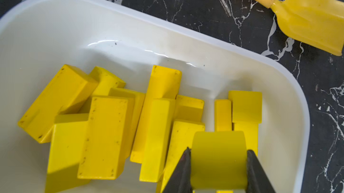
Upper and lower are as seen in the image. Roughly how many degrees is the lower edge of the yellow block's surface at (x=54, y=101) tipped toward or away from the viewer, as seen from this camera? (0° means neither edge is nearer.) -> 5° toward.
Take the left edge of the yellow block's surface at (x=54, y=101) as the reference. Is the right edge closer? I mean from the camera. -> Yes.
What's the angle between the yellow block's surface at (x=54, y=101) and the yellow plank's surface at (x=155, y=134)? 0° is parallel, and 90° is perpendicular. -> 9°.
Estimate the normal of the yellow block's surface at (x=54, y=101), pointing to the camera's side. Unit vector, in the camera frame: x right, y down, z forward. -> x=-0.21, y=-0.04, z=-0.98
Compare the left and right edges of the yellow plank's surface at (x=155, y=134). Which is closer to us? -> Right.
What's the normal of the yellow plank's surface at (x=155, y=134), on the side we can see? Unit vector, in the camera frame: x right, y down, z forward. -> x=-0.34, y=0.01, z=-0.94
